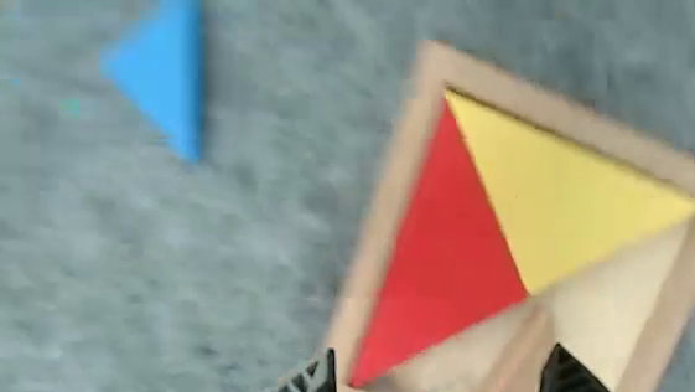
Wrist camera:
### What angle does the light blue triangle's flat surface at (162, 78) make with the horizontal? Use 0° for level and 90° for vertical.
4 deg

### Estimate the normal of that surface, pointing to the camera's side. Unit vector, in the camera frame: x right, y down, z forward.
(0.08, 0.04, -1.00)

